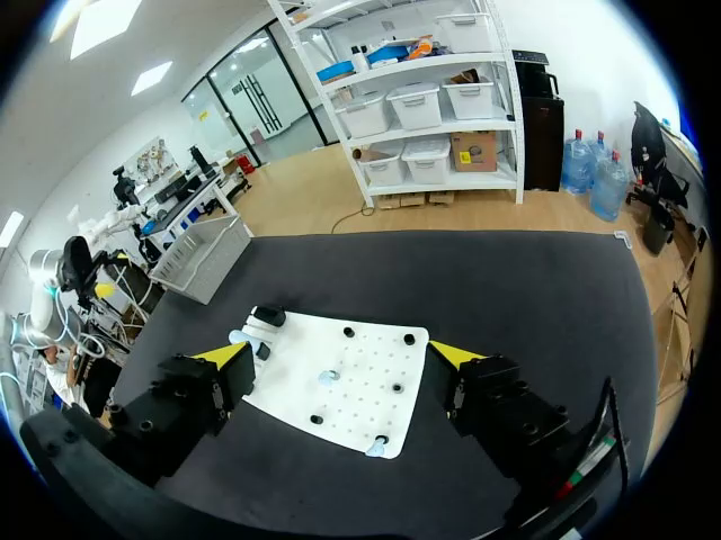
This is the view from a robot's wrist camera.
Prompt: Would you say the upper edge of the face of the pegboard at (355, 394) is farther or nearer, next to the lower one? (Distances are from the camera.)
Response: farther

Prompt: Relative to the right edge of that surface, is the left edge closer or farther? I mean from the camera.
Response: farther

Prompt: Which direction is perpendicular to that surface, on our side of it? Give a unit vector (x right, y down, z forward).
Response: (-0.32, -0.63, -0.71)

